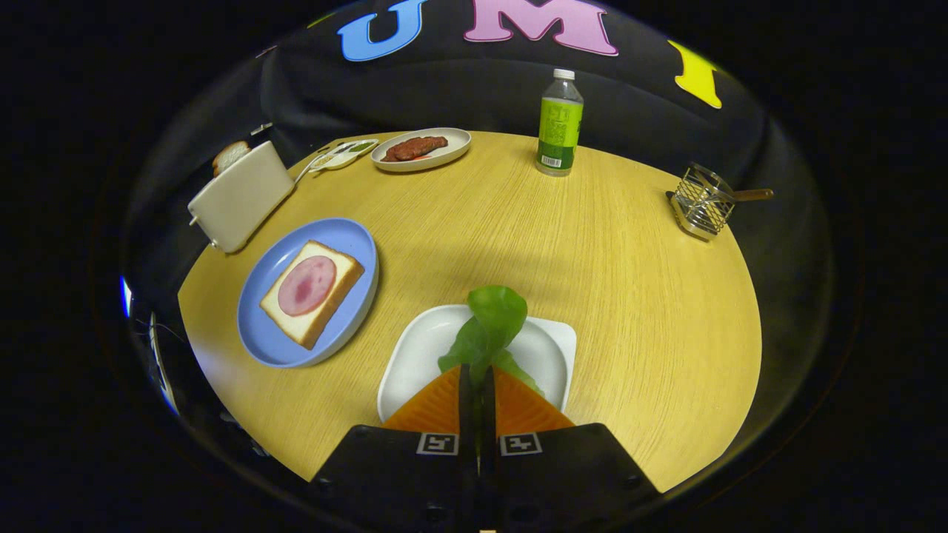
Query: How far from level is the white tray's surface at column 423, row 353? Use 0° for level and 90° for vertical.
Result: 1 deg.
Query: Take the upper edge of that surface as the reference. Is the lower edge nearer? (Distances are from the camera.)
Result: Yes.
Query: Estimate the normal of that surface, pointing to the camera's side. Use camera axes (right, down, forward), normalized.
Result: x=-0.05, y=-0.56, z=-0.82
